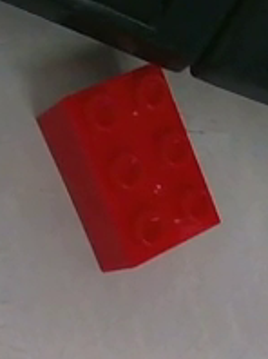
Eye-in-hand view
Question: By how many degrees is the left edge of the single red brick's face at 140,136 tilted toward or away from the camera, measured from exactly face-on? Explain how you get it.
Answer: Normal (right, down, forward): x=0.45, y=-0.13, z=-0.88
Result: 28 degrees toward the camera

